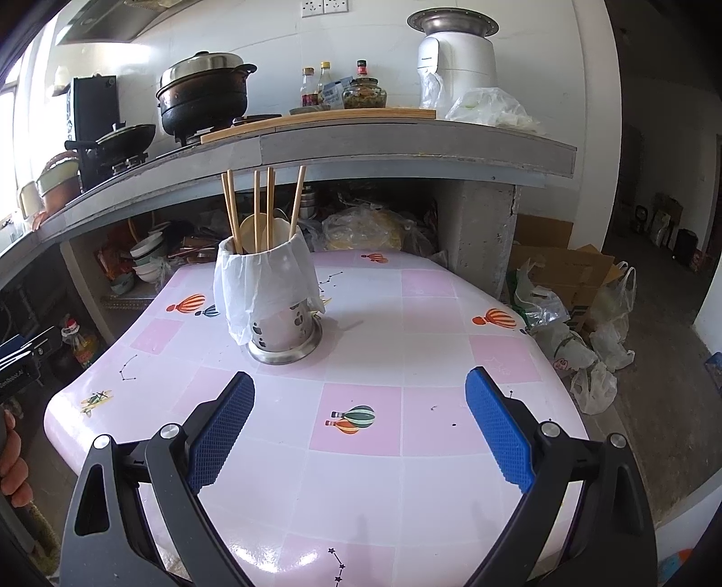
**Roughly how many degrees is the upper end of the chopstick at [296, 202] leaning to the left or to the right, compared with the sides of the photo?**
Right by 9 degrees.

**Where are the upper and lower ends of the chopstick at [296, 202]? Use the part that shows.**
[303, 165] and [291, 240]

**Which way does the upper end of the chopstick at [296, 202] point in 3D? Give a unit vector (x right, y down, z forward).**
[0.18, -0.94, -0.28]

